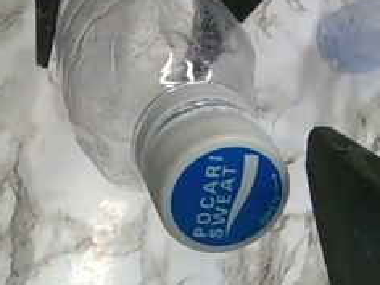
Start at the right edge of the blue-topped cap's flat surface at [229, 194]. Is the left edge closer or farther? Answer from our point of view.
Closer
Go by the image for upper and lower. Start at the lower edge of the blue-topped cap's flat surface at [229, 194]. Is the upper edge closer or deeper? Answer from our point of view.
Closer
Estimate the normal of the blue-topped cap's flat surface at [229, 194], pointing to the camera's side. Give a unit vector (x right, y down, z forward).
(0.23, 0.54, -0.81)
